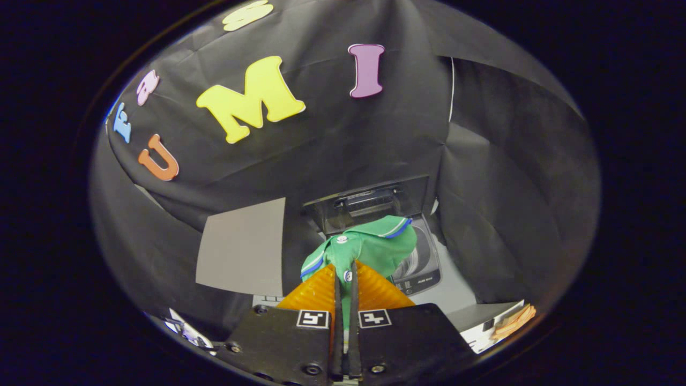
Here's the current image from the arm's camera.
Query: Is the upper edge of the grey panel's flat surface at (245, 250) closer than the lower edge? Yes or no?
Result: No.
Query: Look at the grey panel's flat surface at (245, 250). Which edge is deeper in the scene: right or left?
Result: Left.
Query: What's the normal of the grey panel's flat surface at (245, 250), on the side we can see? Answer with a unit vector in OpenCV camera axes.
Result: x=-0.21, y=-0.61, z=-0.76
